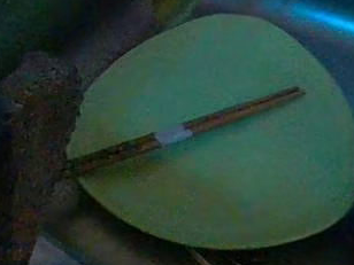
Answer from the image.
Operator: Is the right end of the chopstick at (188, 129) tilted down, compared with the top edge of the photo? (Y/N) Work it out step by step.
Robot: Ends: right (303, 89); left (68, 170)
Result: N
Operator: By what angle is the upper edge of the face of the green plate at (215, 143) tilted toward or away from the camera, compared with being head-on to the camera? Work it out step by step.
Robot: Normal (right, down, forward): (-0.06, -0.56, -0.83)
Result: 32 degrees away from the camera
